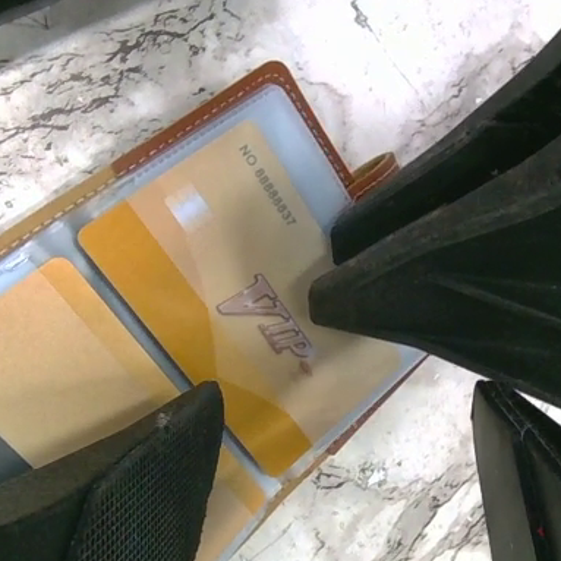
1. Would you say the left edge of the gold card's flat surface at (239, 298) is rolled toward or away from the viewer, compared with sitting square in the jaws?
toward the viewer
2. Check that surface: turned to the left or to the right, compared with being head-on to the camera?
to the right
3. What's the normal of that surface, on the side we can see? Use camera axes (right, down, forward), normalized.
[0.45, -0.03, -0.89]
